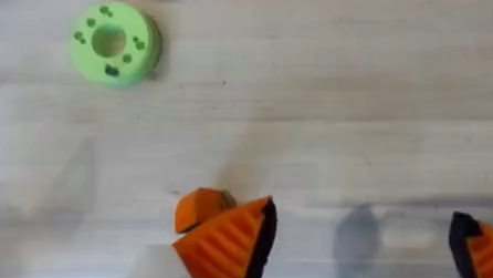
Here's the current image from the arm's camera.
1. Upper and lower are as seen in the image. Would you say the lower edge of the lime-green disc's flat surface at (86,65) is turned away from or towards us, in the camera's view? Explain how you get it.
Normal (right, down, forward): (-0.33, -0.21, -0.92)
Result: towards
